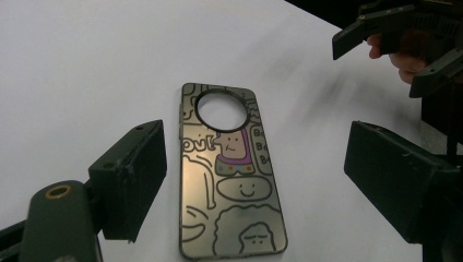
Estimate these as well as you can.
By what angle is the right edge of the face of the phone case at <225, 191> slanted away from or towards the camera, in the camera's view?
13 deg away.
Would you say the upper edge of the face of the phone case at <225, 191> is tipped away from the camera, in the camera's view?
Yep.
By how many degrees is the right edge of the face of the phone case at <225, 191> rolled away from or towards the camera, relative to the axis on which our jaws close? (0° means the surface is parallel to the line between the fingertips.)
14 deg away.
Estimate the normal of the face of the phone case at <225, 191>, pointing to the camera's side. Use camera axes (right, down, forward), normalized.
(0.23, -0.58, -0.78)
